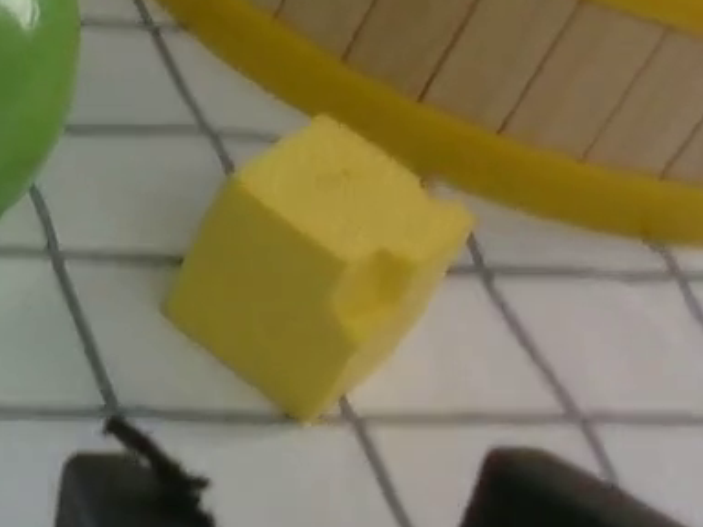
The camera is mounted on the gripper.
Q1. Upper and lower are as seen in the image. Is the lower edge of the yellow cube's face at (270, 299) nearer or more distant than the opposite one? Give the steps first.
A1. Normal (right, down, forward): x=-0.47, y=0.36, z=-0.81
Result: more distant

